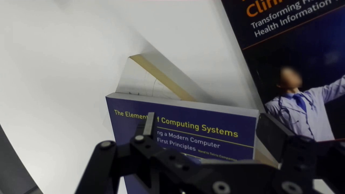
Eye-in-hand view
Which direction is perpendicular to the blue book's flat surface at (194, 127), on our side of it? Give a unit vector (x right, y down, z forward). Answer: (-0.47, 0.33, -0.82)
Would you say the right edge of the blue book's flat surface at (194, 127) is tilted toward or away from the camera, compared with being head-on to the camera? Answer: toward
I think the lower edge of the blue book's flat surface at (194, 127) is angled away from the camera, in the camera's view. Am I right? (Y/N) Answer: Y
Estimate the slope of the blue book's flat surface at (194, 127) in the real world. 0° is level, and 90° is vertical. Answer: 1 degree
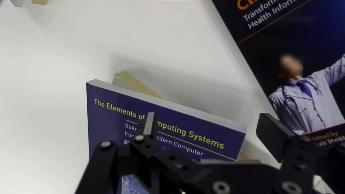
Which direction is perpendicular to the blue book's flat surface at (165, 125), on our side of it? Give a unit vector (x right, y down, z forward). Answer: (-0.37, 0.31, -0.87)
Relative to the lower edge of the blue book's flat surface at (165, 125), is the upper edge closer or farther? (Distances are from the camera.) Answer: closer
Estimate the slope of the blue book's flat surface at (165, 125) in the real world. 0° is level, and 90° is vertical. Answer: 1 degree
